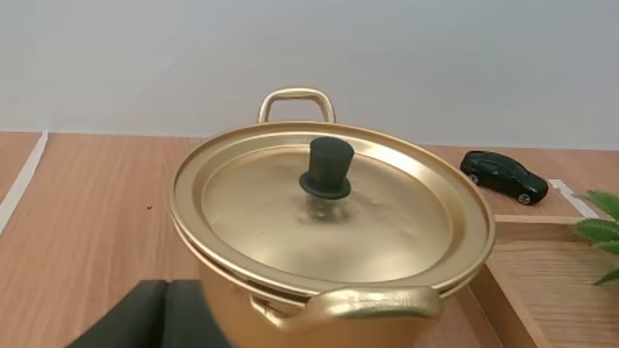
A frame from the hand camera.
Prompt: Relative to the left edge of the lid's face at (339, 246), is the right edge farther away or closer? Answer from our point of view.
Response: farther away

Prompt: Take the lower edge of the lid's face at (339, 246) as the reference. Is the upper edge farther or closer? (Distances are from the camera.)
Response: farther

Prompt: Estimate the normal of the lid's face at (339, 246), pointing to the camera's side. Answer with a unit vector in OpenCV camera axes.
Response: [0.10, -0.85, -0.51]

